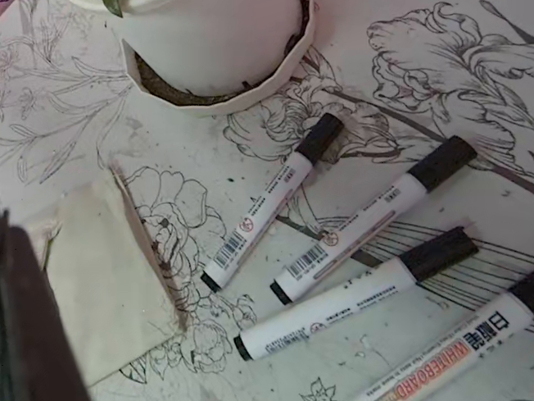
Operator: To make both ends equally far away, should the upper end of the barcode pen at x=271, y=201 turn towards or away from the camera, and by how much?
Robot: Turn it 8° towards the camera
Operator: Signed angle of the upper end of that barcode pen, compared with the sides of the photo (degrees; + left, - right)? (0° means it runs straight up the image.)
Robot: -38
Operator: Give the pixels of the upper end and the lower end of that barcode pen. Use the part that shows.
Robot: x=336, y=117 and x=206, y=285
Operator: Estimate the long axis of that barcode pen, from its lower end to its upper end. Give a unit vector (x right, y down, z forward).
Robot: x=0.63, y=-0.77, z=0.13
